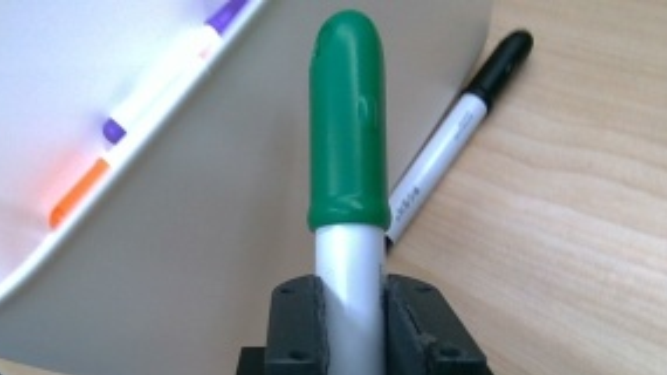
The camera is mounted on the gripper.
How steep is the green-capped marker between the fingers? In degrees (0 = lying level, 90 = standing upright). 16 deg
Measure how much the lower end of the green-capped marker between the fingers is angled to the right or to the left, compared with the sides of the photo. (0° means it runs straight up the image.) right by 2 deg
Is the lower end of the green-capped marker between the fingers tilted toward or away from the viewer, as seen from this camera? toward
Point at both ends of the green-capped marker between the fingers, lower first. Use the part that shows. <351, 230> and <344, 12>
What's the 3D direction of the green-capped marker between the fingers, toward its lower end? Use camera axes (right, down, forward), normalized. (0.03, 0.97, -0.25)
